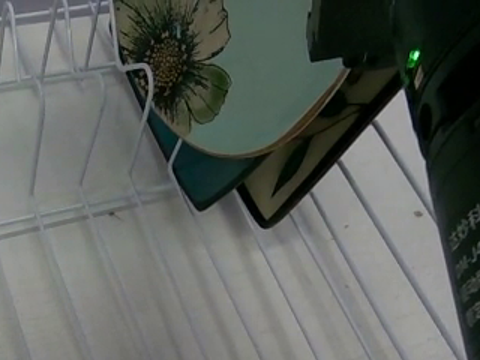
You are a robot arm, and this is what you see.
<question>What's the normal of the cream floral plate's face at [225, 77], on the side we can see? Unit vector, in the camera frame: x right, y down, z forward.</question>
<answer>(-0.61, -0.02, -0.79)</answer>
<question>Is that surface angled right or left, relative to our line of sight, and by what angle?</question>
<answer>39 degrees left</answer>
